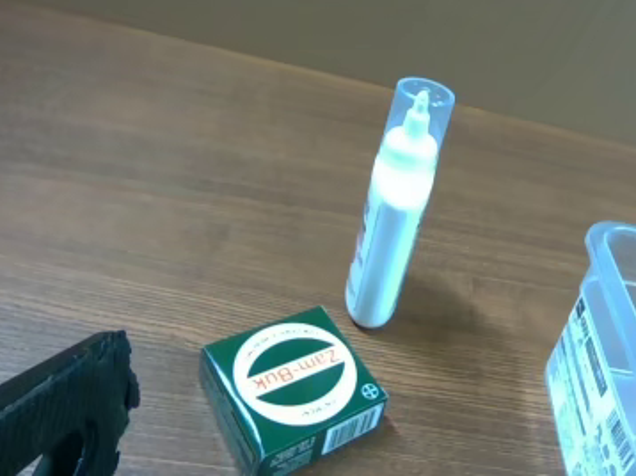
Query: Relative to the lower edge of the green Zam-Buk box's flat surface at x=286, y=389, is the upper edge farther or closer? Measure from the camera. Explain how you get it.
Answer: Normal (right, down, forward): [0.17, -0.75, -0.64]
Result: Farther.
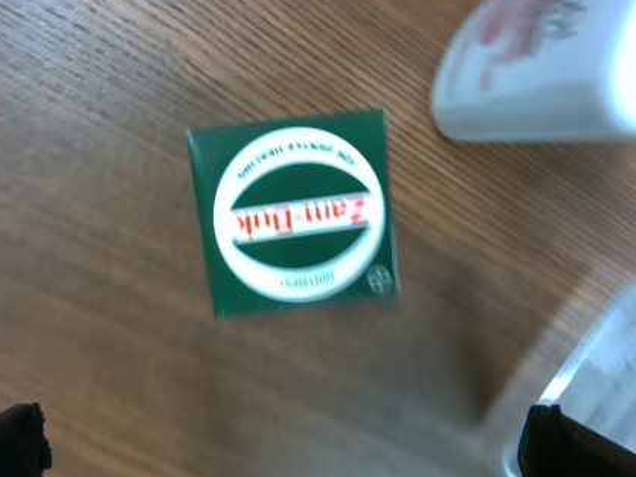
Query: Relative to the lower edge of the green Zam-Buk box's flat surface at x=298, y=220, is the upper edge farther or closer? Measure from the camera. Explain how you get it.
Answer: Normal (right, down, forward): [0.18, 0.18, -0.97]
Result: Closer.
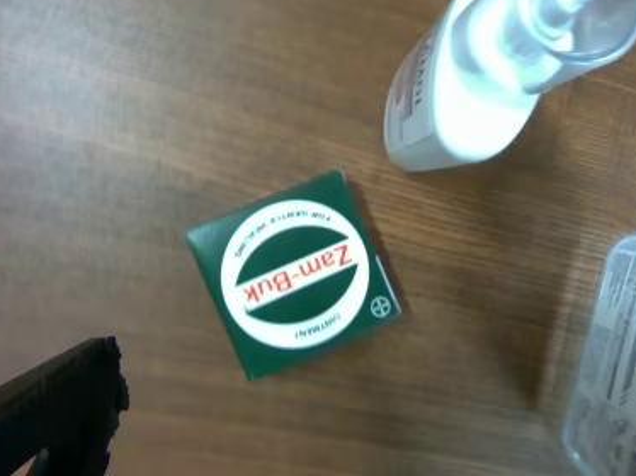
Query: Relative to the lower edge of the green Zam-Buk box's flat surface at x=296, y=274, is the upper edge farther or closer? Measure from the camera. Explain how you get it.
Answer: Normal (right, down, forward): [0.06, 0.08, -1.00]
Result: Closer.
